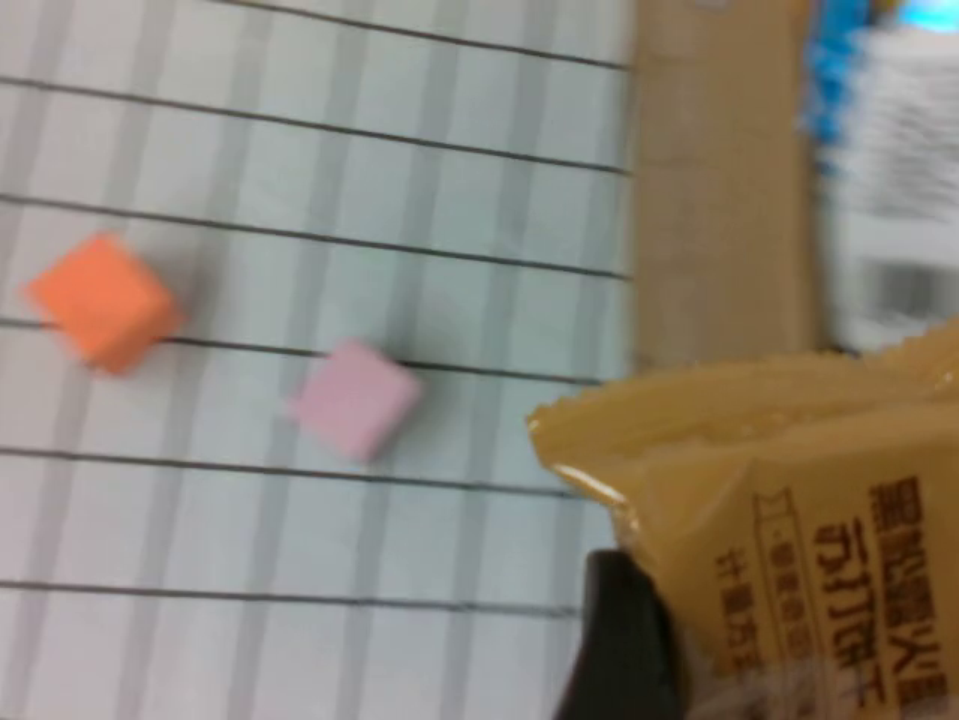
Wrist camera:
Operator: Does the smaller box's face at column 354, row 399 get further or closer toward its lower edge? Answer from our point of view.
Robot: closer
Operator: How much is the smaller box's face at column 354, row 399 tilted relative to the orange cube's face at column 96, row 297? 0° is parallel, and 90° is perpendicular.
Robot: 2°
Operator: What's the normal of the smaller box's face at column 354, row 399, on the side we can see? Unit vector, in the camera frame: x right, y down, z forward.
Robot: [0.14, -0.21, -0.97]
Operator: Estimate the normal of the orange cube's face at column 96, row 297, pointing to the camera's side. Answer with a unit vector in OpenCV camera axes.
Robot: [0.12, -0.19, -0.97]
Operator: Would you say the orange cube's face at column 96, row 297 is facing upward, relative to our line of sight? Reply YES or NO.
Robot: YES
